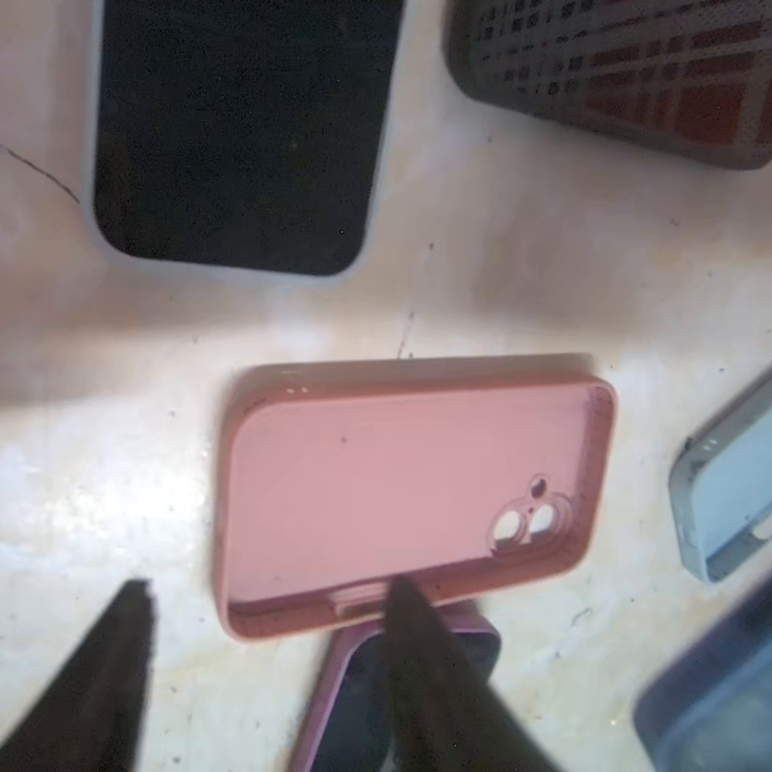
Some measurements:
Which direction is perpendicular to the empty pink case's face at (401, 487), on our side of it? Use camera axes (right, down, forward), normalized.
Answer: (0.53, 0.33, -0.78)
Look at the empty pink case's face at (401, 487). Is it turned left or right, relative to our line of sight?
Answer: right
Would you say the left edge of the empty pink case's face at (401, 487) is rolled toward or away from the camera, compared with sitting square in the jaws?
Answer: toward the camera
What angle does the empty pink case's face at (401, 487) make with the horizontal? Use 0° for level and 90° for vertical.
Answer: 0 degrees
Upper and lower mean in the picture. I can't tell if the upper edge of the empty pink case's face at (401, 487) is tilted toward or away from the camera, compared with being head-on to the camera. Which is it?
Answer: toward the camera
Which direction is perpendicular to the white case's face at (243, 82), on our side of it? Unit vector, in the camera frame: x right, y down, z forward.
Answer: (0.53, 0.35, -0.77)
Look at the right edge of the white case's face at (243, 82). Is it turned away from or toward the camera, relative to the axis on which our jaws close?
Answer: away from the camera
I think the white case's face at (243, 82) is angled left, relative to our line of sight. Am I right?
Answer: no
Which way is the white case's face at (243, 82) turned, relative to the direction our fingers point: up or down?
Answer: up
